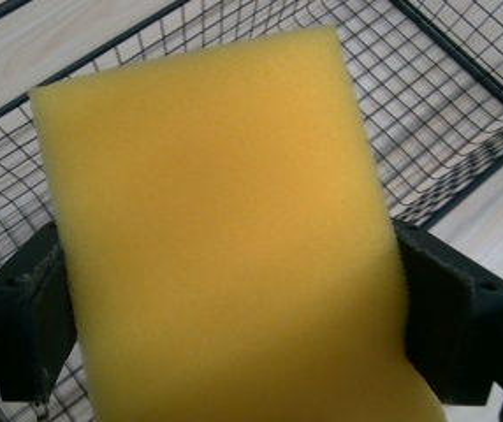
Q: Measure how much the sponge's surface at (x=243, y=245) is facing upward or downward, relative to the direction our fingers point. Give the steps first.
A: Normal (right, down, forward): [0.20, -0.04, -0.98]
Fingers: [-0.14, -0.30, 0.94]
Result: up by 20 degrees
